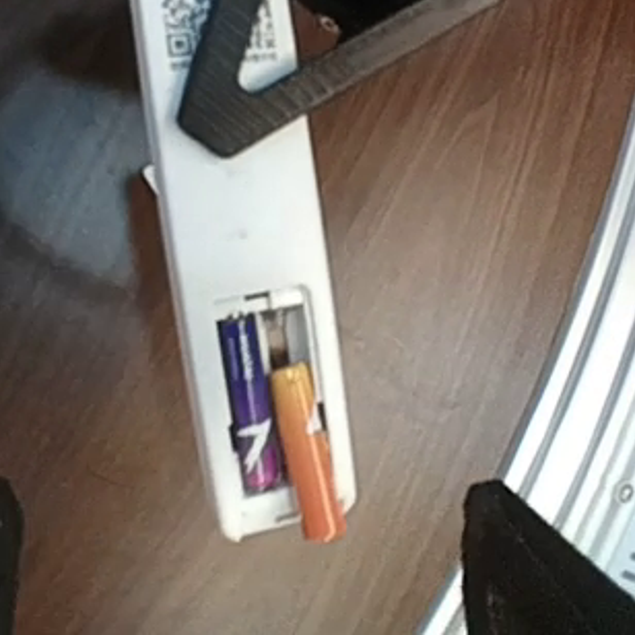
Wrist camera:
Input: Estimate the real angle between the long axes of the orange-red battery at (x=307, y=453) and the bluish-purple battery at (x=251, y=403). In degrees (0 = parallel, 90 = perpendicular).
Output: 12 deg
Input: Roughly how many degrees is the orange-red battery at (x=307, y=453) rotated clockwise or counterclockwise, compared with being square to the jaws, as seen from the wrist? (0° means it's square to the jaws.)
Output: 17 deg counterclockwise
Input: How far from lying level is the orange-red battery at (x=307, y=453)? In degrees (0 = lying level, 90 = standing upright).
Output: 0 deg
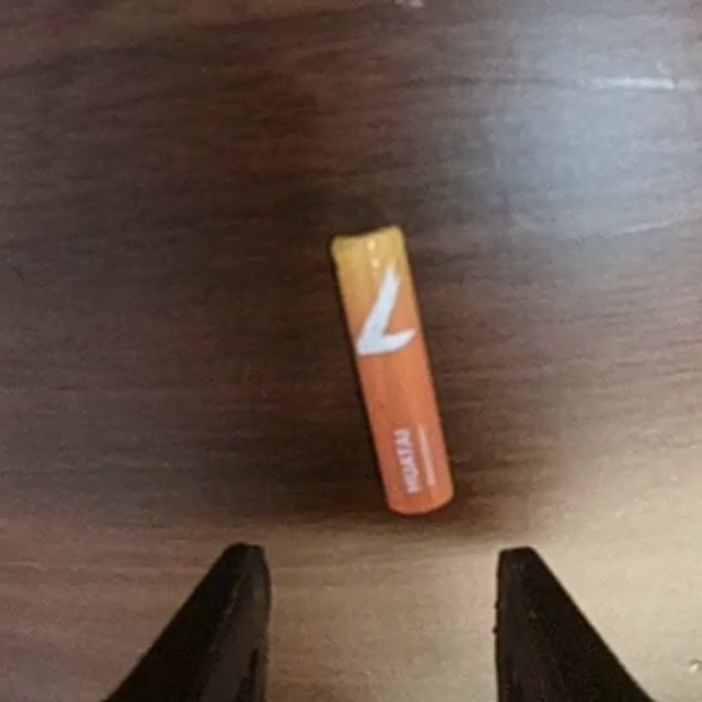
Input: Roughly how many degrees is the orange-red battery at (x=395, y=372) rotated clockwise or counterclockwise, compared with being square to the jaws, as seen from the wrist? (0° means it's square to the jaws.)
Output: 13 deg counterclockwise
